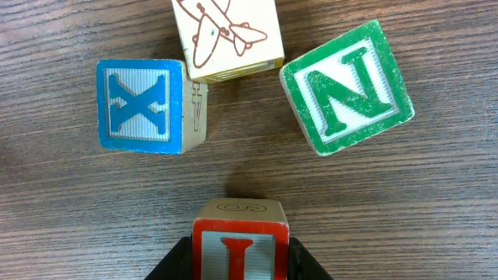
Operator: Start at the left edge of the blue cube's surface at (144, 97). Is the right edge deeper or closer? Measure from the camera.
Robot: Closer.
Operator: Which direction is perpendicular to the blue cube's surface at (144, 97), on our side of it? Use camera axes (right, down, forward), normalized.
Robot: [-0.11, 0.14, -0.98]
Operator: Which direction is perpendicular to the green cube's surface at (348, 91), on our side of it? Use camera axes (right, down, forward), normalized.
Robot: [-0.12, 0.15, -0.98]
